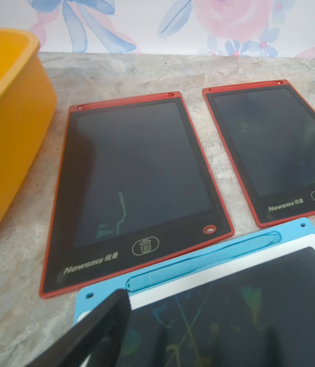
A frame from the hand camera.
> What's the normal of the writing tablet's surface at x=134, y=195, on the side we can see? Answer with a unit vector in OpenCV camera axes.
x=-0.20, y=-0.62, z=-0.76
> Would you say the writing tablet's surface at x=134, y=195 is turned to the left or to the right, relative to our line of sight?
left
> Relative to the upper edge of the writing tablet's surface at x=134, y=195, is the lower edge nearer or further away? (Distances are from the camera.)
nearer
